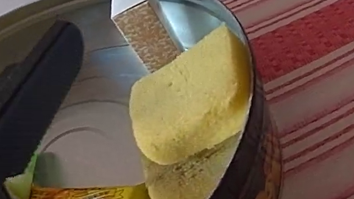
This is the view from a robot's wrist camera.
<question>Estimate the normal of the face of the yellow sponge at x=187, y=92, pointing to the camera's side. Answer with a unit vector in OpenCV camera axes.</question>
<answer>x=-0.66, y=-0.45, z=-0.60</answer>
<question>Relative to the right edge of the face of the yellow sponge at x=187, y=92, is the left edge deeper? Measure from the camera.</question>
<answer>Yes.</answer>
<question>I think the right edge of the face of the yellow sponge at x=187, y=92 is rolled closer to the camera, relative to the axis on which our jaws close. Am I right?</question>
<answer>Yes.</answer>
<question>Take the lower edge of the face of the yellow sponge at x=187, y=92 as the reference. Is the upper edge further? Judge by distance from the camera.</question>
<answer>Yes.</answer>
